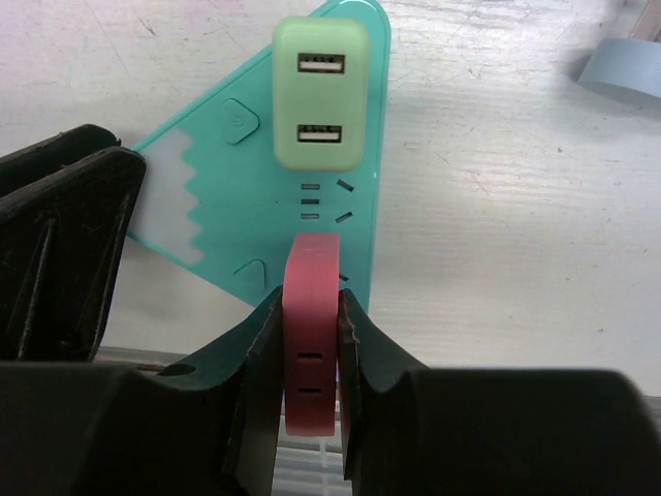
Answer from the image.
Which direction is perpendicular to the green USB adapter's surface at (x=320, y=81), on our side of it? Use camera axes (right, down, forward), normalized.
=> x=0.02, y=0.27, z=-0.96
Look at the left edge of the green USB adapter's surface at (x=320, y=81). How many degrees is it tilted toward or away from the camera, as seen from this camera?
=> 0 deg
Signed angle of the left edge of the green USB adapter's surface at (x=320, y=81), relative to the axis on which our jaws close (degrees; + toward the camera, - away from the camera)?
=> 2
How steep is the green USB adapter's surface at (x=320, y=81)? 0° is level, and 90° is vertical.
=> 11 deg
